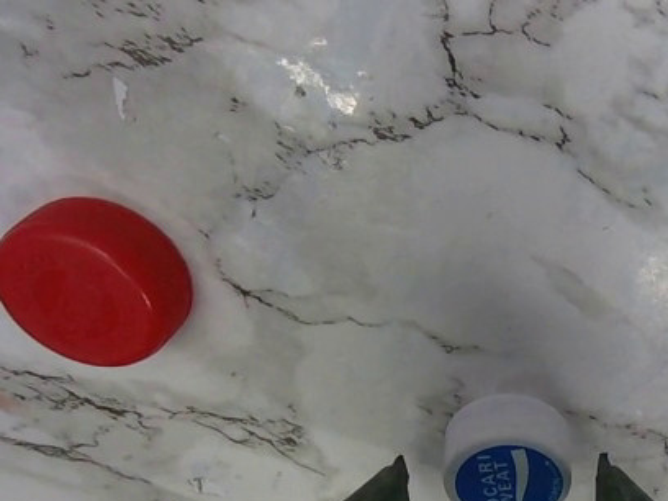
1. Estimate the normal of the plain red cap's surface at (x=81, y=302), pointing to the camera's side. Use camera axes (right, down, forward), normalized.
x=-0.21, y=0.38, z=-0.90
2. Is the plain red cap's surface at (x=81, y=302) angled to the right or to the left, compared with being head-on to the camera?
left
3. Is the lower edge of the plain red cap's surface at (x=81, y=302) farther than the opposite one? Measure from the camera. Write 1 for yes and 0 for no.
1
